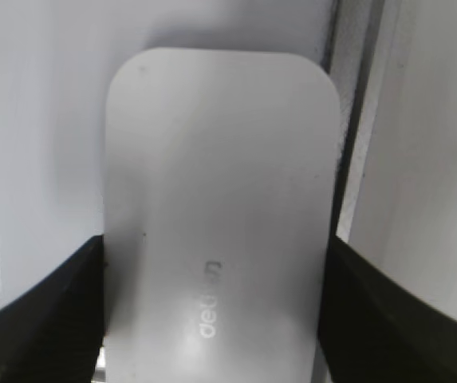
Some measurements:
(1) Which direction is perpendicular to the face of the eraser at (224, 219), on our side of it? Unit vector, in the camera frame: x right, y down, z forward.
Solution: x=0.01, y=0.15, z=-0.99
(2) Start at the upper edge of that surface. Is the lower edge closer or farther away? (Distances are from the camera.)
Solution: farther away
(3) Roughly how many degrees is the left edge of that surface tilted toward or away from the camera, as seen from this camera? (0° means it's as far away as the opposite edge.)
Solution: 0 deg
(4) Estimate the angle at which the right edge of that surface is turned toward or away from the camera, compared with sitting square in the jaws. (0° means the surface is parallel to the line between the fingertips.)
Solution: 3 deg toward
